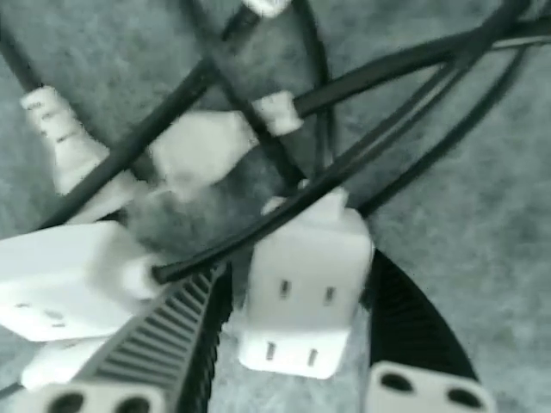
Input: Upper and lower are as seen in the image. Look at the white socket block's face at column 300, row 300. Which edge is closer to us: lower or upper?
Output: upper
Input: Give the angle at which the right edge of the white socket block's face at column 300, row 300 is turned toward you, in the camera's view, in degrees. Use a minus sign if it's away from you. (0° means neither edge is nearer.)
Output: 3
